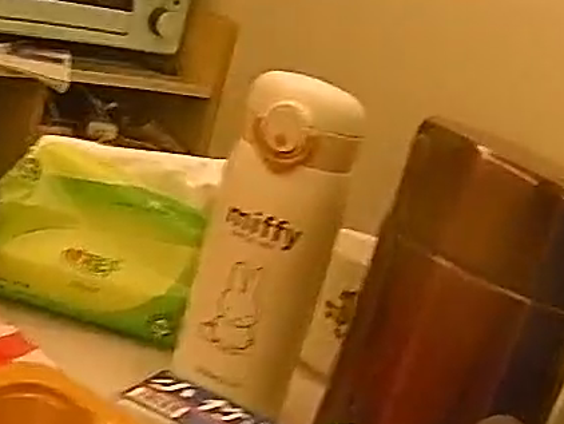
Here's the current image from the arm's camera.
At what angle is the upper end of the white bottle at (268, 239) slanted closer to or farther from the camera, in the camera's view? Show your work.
Ends: upper (313, 78); lower (219, 399)
Axis, lower to upper (right, down, forward): [0.29, -0.93, -0.24]
Result: 16 degrees closer
